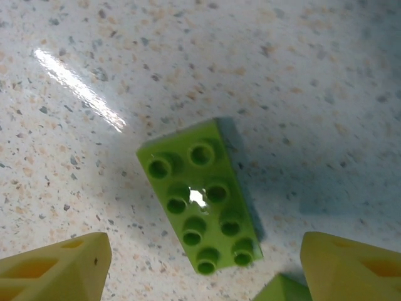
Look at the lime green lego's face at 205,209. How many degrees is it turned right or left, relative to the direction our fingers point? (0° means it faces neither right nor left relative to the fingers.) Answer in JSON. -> {"direction": "left", "degrees": 3}
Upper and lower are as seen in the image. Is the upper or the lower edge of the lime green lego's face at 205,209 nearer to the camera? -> The upper edge
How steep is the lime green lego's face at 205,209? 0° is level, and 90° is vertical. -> 0°
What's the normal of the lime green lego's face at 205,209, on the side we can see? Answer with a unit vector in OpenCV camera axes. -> x=-0.06, y=0.35, z=-0.94
